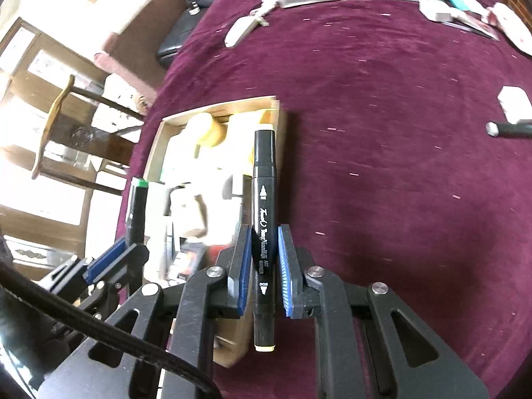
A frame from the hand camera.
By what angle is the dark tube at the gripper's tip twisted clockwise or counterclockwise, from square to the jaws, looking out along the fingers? 0°
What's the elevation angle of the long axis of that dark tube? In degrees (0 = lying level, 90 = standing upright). 6°
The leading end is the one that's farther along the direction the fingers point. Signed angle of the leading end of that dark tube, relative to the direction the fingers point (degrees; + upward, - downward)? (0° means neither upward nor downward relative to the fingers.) 65
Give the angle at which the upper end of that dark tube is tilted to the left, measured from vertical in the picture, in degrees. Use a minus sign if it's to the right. 0
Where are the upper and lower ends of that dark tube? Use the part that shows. (265, 130) and (265, 351)
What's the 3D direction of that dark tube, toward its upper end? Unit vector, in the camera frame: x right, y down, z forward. (0.00, -1.00, 0.09)
